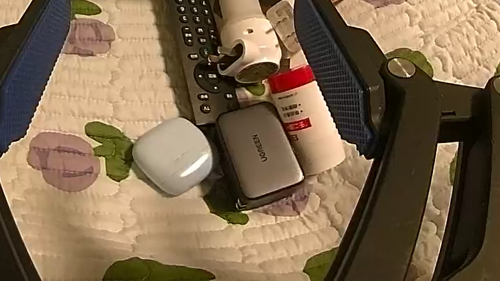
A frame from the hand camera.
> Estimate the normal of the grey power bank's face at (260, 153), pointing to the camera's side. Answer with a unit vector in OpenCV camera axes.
x=0.07, y=-0.33, z=-0.94
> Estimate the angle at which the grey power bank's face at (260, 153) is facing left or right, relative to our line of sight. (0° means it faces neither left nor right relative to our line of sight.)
5 degrees right.
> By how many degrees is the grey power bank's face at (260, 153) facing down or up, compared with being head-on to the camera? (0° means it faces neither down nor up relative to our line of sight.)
17 degrees up.
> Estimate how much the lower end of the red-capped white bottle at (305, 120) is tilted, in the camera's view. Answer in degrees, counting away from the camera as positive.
8
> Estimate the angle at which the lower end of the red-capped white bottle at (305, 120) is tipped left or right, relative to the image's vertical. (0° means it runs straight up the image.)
19 degrees right.
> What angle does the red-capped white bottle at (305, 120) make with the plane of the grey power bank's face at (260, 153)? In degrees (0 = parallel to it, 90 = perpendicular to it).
25 degrees.
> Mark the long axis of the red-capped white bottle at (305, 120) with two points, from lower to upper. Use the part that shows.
(323, 171) and (287, 68)
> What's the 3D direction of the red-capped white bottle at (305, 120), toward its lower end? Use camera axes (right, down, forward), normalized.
x=0.31, y=0.94, z=0.14
